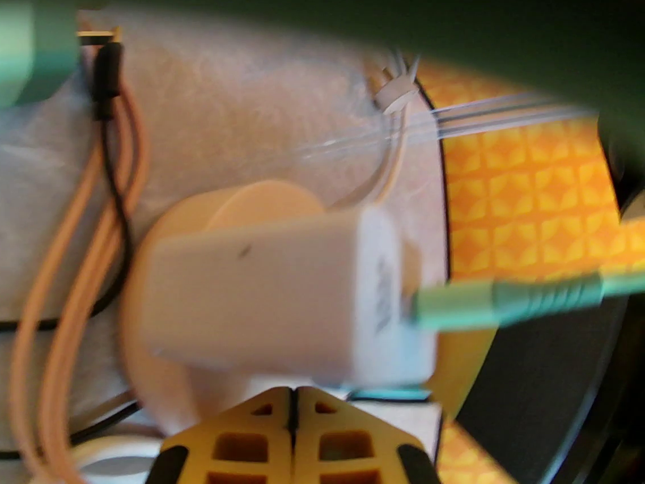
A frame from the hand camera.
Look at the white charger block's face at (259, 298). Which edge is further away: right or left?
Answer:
Left
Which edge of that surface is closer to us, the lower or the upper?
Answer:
Lower
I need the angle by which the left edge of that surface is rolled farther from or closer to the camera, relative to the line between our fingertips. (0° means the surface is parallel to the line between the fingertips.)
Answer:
Farther by 40°
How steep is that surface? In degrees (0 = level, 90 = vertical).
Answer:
89°
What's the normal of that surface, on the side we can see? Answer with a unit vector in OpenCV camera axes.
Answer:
(-0.53, -0.24, -0.81)
